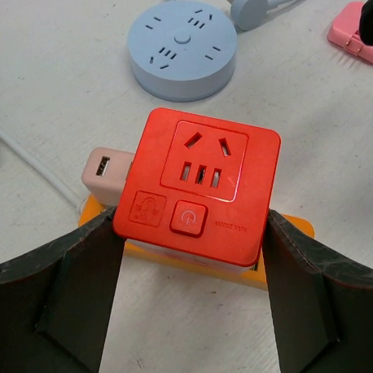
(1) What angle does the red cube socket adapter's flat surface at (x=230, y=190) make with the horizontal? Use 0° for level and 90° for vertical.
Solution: 5°
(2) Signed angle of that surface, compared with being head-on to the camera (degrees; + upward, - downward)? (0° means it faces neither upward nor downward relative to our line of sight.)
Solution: 17
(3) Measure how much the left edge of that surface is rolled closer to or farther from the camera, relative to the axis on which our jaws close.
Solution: 0°
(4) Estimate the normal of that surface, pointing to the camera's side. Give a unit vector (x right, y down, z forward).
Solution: [-0.07, -0.30, -0.95]
